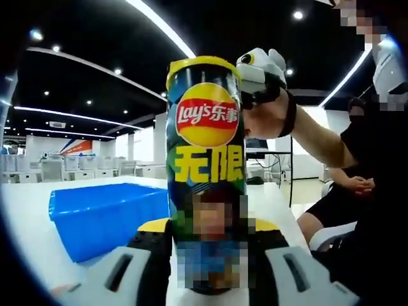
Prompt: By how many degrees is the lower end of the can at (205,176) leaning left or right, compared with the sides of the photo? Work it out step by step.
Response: Ends: lower (209,293); upper (202,56)
Result: 2° right.

